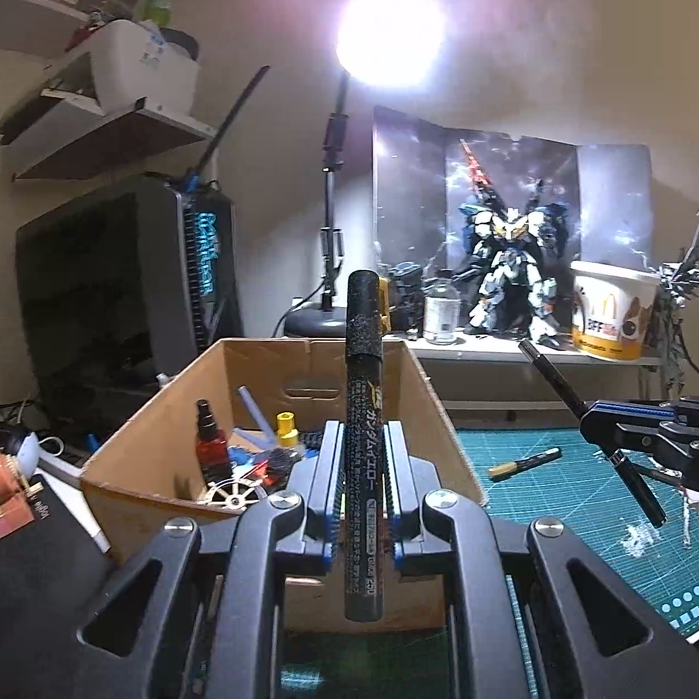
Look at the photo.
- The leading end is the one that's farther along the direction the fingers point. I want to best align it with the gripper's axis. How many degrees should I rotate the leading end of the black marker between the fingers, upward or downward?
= turn it down by 46 degrees
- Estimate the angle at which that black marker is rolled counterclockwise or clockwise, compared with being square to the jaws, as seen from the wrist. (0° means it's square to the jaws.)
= CCW by 1 degree
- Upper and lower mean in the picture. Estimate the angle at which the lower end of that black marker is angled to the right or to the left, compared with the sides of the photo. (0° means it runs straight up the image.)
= right by 1 degree
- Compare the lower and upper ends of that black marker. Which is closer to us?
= lower
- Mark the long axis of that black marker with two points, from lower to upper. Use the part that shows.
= [366, 621] and [362, 270]
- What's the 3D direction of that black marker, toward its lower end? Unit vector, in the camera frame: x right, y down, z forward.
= x=-0.01, y=0.88, z=-0.47
